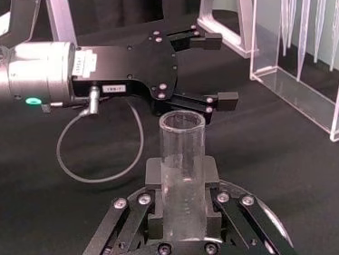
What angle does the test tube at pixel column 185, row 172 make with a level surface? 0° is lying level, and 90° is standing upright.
63 degrees

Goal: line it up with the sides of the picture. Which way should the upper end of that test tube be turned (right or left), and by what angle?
turn it left by 3 degrees

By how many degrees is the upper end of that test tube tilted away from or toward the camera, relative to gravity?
away by 27 degrees

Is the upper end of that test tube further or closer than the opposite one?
closer

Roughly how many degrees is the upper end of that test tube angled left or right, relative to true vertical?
right by 6 degrees

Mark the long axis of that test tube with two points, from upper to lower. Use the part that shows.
column 188, row 111 and column 182, row 241

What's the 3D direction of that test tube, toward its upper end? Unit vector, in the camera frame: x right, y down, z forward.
x=0.05, y=-0.97, z=-0.22

